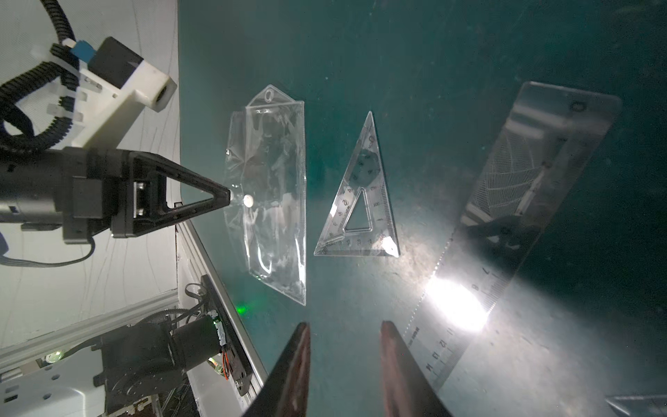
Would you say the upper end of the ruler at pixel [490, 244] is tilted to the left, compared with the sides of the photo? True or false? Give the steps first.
Ends: upper [576, 88]; lower [418, 375]
Result: false
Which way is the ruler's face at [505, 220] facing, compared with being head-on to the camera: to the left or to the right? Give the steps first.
Normal (right, down, forward): [-0.71, 0.13, -0.69]
Result: left
